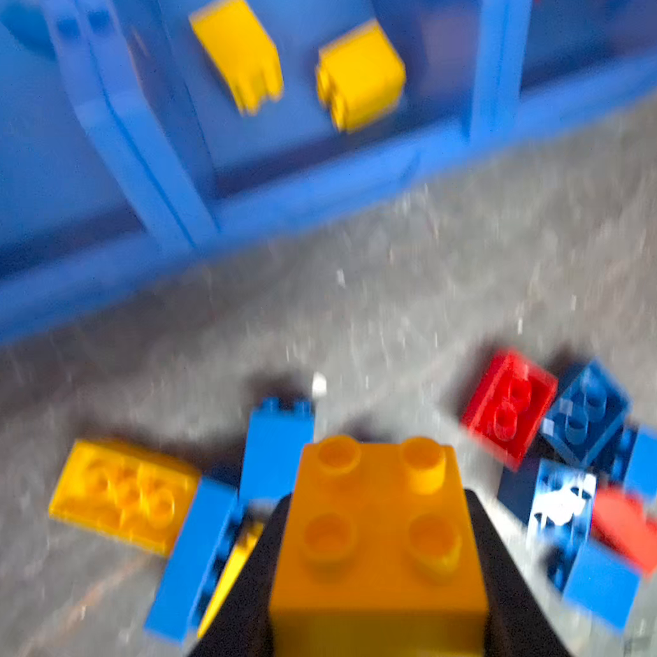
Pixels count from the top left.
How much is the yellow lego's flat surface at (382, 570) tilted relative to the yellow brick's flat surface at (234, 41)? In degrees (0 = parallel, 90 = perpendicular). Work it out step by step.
Normal (right, down, forward): [-0.04, -0.83, -0.56]
Other normal: [0.03, -0.01, -1.00]
Result: 55°

